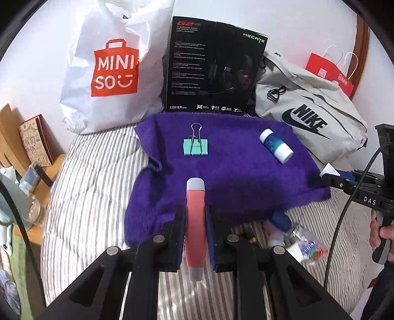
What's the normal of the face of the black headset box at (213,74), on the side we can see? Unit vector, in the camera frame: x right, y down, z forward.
(0.17, 0.74, -0.65)

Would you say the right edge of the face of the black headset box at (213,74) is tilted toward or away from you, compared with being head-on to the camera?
away from me

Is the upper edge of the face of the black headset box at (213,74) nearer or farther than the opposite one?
nearer

